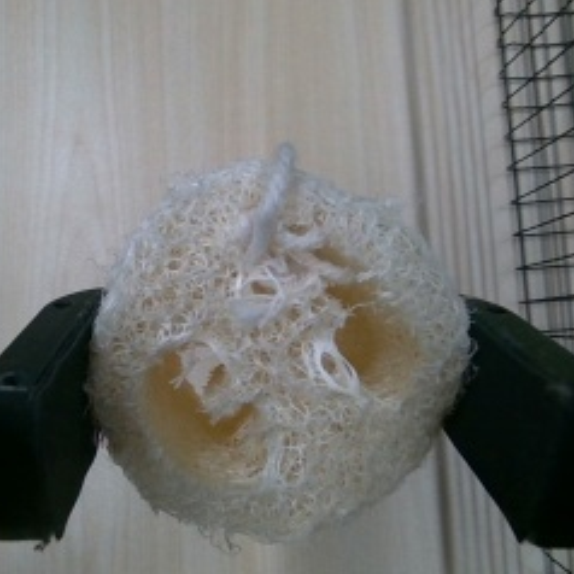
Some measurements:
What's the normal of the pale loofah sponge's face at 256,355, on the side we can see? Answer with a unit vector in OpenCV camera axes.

x=0.10, y=0.17, z=-0.98

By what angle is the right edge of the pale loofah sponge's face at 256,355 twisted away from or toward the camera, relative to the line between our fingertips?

2 degrees toward

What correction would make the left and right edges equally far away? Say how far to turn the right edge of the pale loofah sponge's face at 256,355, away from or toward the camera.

Turn it 3 degrees toward the camera

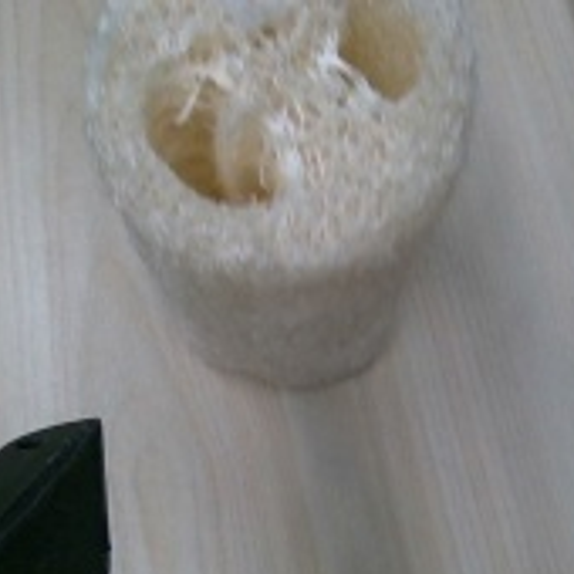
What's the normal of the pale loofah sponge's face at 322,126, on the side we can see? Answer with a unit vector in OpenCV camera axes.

x=0.03, y=-0.15, z=-0.99

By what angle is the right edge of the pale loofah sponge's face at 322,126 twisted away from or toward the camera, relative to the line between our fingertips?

4 degrees away

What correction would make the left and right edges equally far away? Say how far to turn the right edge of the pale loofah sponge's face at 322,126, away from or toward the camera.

Turn it 5 degrees toward the camera

